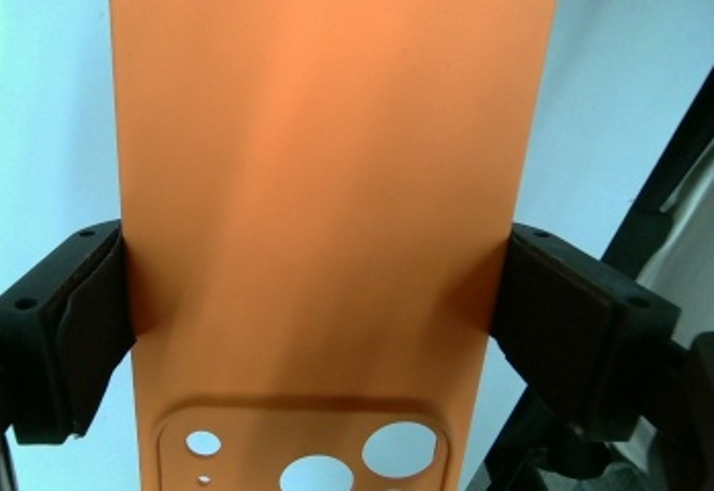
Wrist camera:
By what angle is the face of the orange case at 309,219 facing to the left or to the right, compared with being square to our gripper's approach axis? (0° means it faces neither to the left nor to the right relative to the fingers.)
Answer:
0 degrees
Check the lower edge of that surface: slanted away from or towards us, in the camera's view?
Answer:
away from us
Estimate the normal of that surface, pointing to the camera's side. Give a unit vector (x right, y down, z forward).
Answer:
x=0.16, y=0.30, z=-0.94
